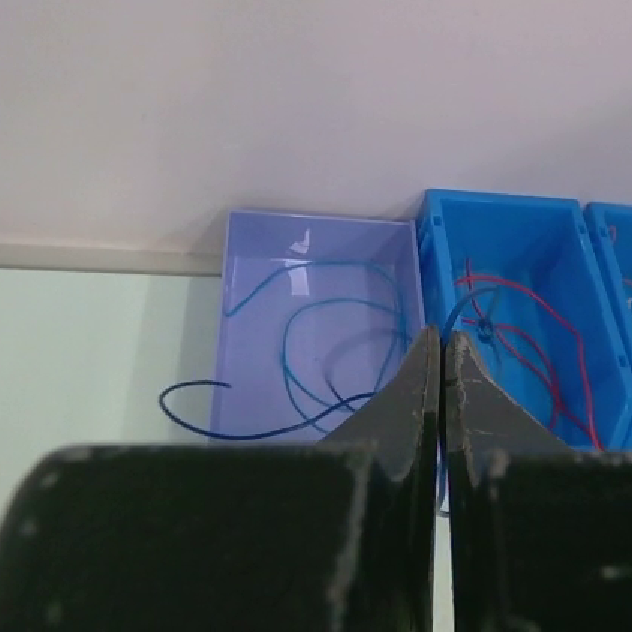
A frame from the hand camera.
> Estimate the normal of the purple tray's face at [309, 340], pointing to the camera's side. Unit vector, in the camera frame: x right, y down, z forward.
(0.07, -0.48, -0.88)
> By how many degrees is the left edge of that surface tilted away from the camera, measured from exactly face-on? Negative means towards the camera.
-4
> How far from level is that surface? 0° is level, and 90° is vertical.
0 degrees.
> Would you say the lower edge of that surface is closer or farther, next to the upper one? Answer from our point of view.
Closer.
